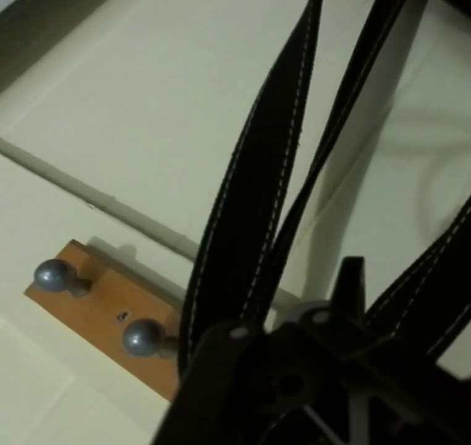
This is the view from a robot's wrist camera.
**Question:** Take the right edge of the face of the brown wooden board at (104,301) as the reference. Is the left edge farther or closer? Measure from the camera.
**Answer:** Farther

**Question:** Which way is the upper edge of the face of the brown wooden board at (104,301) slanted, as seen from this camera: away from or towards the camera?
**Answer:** Away

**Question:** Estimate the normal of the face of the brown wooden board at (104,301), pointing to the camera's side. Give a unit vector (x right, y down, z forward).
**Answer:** [-0.47, -0.45, -0.76]

